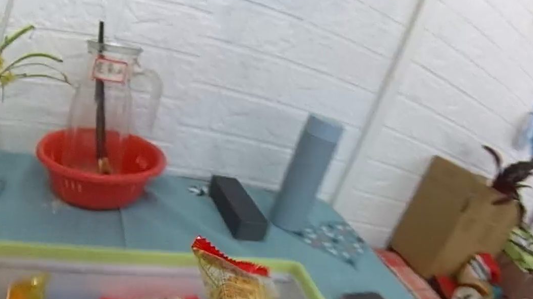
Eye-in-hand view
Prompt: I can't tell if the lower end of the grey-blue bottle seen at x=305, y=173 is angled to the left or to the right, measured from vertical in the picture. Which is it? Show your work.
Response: Ends: lower x=283, y=229; upper x=327, y=118
Result: left

